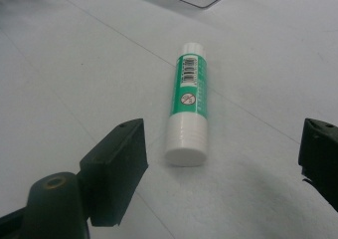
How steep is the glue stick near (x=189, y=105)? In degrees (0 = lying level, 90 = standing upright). 2°
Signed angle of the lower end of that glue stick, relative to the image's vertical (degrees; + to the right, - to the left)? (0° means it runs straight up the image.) -3
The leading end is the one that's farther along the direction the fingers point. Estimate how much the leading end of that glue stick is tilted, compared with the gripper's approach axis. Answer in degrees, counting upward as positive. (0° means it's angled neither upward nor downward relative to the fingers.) 39
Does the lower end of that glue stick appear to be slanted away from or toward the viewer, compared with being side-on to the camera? toward the viewer
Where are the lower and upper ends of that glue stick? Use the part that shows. (x=185, y=166) and (x=193, y=43)
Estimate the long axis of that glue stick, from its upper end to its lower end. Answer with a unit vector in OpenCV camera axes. [-0.10, 0.84, -0.54]
